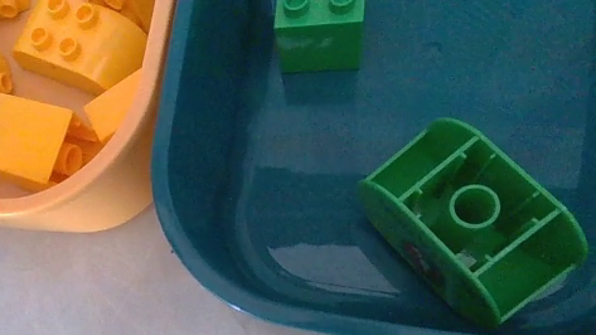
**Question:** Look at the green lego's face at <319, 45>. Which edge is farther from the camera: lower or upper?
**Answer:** lower

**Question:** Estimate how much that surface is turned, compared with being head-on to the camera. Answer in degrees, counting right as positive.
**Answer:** 0

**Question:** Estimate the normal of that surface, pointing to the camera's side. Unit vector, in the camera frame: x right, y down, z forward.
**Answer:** x=-0.03, y=0.92, z=-0.39

